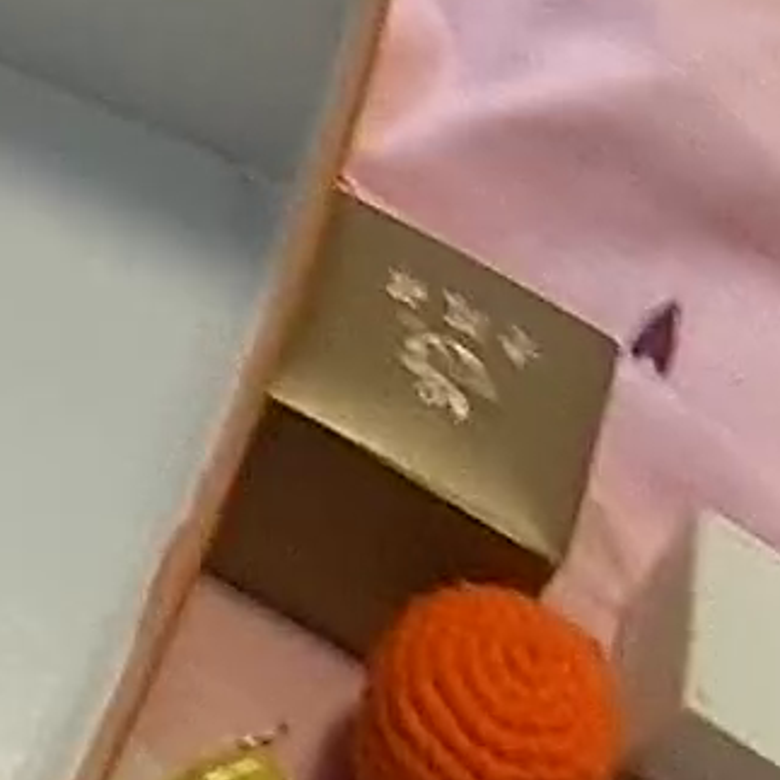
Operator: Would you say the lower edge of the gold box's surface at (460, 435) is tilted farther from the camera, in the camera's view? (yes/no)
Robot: No
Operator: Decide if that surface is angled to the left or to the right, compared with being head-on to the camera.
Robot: To the right
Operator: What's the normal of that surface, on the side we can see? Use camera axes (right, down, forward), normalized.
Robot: (0.36, -0.63, -0.69)
